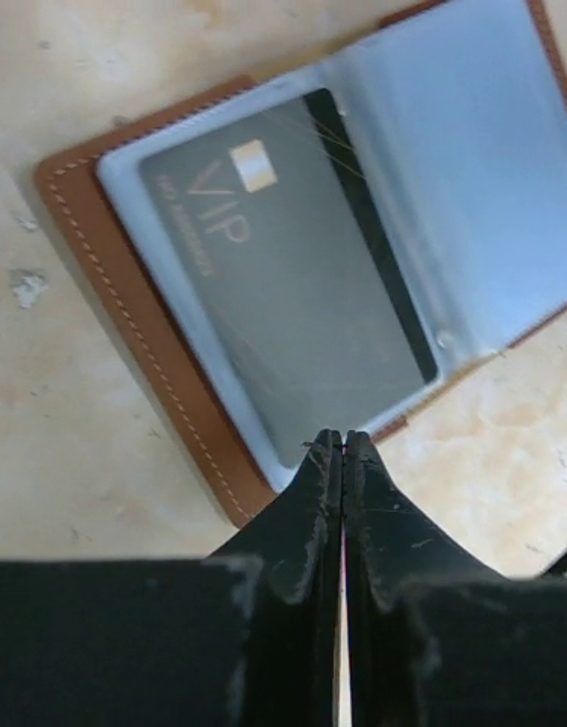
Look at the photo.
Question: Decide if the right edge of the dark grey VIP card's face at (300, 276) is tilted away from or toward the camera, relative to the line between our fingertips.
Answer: away from the camera

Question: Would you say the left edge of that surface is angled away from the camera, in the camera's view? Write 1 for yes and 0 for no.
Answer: 0

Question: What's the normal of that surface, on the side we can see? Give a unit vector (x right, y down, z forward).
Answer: x=0.35, y=0.10, z=-0.93

